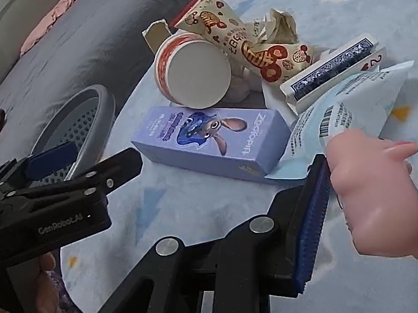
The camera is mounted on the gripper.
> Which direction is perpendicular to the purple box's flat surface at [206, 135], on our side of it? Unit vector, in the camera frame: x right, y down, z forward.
(-0.55, -0.53, -0.65)
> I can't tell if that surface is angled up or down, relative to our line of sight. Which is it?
up
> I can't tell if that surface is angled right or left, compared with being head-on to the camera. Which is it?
left
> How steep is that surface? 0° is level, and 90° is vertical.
0°
